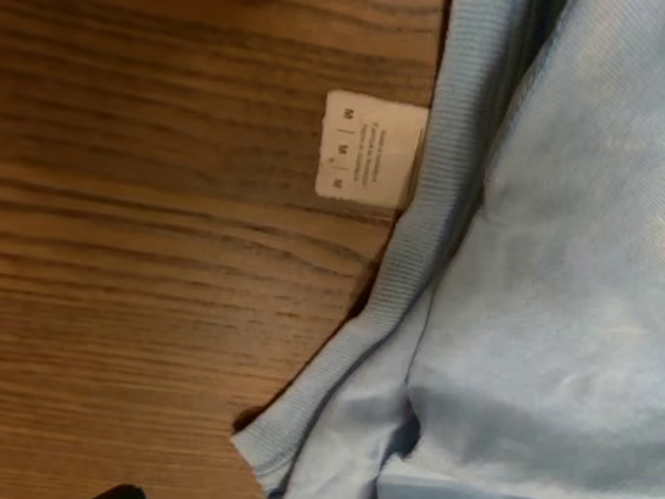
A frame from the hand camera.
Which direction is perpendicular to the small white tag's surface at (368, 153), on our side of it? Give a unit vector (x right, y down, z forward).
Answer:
(-0.06, 0.50, -0.87)
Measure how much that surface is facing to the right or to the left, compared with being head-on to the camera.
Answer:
0 deg
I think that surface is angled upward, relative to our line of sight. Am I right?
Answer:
no
